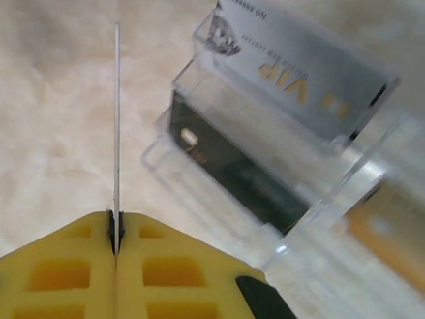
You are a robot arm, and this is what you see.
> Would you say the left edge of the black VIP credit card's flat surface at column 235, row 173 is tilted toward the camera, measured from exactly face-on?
no
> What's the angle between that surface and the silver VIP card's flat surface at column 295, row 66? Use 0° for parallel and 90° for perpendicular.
5°
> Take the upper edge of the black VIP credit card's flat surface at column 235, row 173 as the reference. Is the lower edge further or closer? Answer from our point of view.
further
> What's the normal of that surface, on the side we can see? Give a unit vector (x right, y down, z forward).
(-0.67, 0.53, -0.52)
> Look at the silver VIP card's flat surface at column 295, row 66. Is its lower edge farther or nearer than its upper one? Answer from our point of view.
farther
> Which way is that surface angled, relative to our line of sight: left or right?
left
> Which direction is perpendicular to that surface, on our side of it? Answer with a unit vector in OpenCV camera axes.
(-0.64, 0.49, -0.59)
